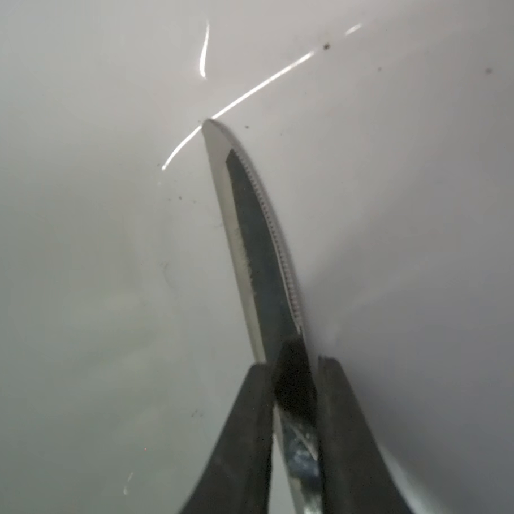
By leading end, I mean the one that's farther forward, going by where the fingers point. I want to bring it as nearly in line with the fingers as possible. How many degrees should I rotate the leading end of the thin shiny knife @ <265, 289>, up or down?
Turn it down by 47°.

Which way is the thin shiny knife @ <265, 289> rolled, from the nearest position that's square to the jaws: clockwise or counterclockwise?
Counterclockwise.

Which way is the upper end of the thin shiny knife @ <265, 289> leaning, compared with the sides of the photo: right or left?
Left.

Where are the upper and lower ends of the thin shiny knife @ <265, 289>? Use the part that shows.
<221, 116> and <323, 511>

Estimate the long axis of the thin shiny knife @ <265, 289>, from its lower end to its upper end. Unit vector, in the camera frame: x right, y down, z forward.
x=-0.28, y=-0.96, z=0.08

